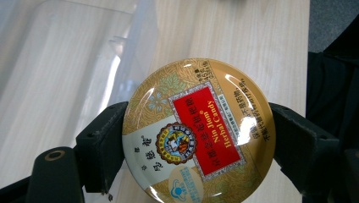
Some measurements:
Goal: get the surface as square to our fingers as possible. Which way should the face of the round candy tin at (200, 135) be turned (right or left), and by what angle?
0°.

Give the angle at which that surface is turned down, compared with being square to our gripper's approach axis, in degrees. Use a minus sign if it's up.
-22

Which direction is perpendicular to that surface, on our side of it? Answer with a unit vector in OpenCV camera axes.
(0.00, -0.07, -1.00)

